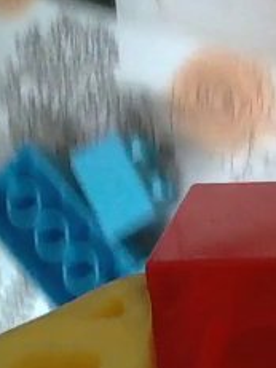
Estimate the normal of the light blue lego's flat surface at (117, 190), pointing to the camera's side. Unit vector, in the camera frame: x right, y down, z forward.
[-0.29, -0.02, -0.96]
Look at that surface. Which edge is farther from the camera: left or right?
Left.
